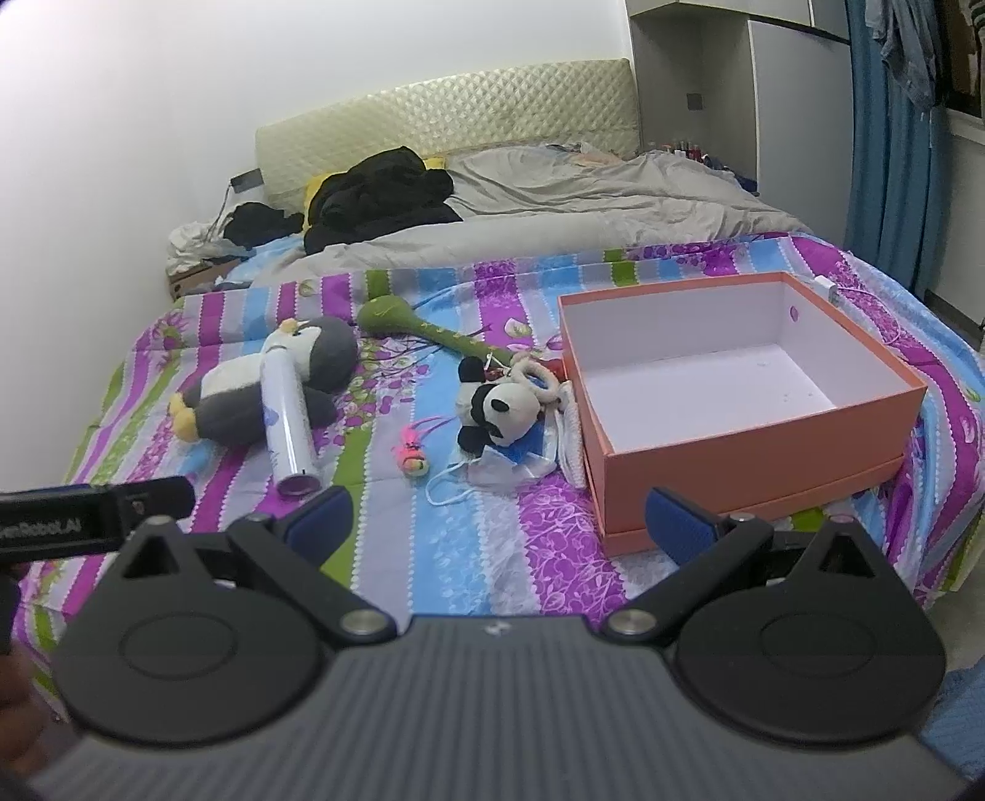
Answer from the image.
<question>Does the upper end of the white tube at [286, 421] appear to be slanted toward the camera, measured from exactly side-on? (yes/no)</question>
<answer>No.</answer>
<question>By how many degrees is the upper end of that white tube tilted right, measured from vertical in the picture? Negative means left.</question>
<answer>-11</answer>
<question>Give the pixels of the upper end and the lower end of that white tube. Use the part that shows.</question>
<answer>[274, 346] and [301, 495]</answer>
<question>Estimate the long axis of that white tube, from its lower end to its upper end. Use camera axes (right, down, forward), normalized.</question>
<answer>[-0.40, -0.76, 0.50]</answer>
